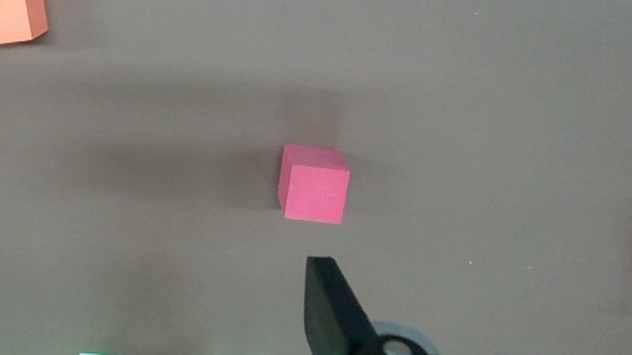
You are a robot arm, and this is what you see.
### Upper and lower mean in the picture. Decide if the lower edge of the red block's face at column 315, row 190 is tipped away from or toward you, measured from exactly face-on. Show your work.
Normal (right, down, forward): (0.15, 0.41, -0.90)
Result: Away

